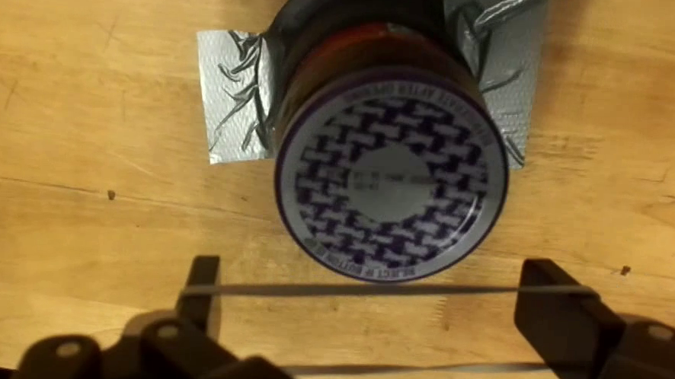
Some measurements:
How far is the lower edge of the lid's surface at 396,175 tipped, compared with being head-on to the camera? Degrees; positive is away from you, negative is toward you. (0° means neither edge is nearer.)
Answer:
27
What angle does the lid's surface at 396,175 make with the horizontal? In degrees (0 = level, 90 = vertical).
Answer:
5°
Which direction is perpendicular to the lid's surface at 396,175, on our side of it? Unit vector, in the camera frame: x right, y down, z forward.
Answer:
x=0.02, y=0.48, z=-0.88
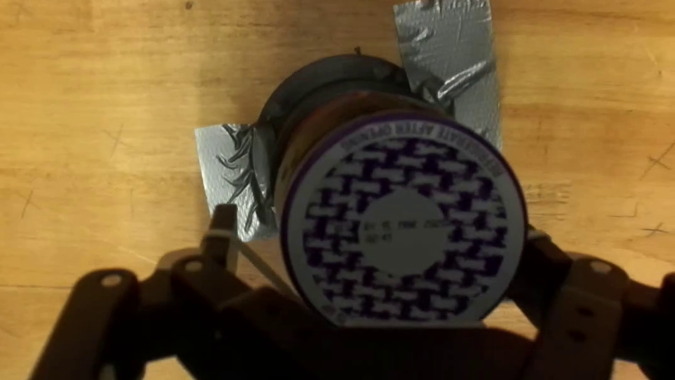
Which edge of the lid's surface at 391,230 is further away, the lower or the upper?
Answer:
lower
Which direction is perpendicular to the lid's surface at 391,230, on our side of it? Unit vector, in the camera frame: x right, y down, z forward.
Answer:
x=0.09, y=0.26, z=-0.96
